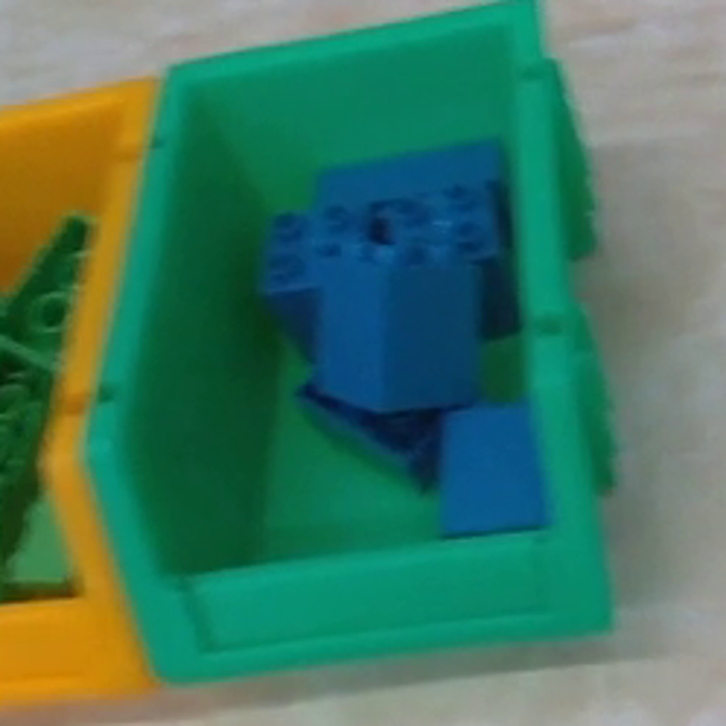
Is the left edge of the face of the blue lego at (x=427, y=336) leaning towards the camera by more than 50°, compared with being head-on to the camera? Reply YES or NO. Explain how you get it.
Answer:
Normal (right, down, forward): [0.52, 0.07, -0.85]
Result: NO
